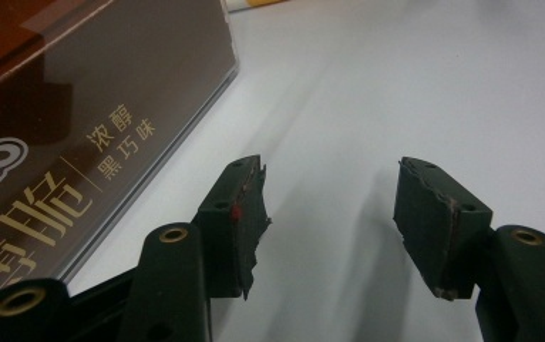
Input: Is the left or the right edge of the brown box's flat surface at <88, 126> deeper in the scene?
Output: Right.
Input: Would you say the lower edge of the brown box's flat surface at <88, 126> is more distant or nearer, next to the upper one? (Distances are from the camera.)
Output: More distant.
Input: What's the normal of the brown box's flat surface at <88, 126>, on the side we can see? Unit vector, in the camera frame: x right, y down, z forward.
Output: [0.87, 0.31, -0.39]
